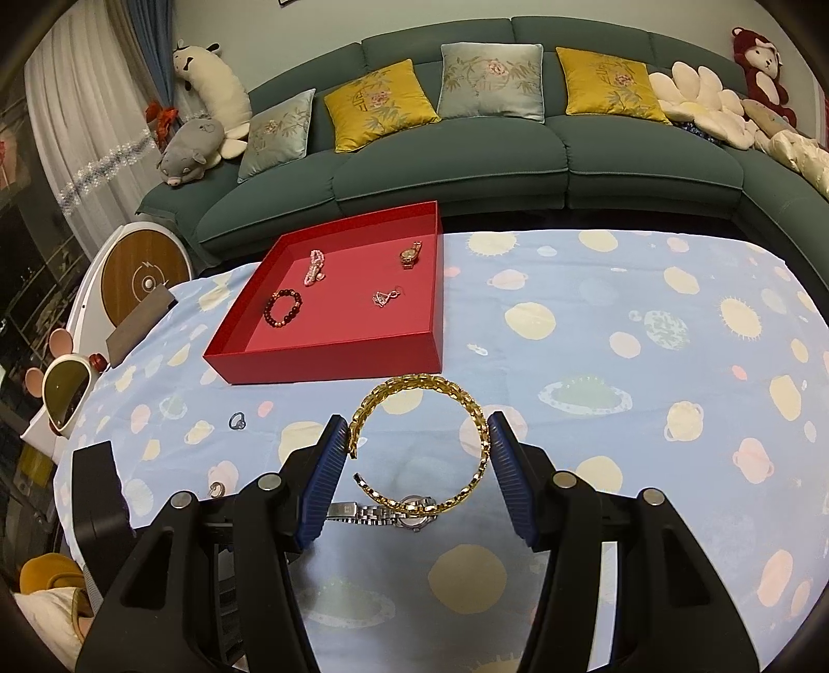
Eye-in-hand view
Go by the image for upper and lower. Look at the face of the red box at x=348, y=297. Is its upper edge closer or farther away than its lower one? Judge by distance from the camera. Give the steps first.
Normal (right, down, forward): [-0.21, -0.66, -0.72]
Result: farther away
